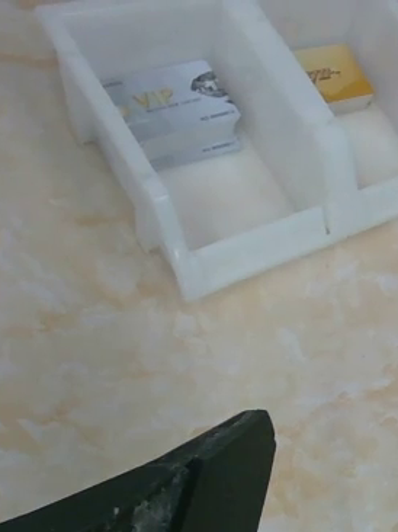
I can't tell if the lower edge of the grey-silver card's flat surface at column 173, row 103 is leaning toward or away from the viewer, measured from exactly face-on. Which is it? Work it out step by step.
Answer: Normal (right, down, forward): [0.07, -0.40, -0.92]
Result: Toward the viewer
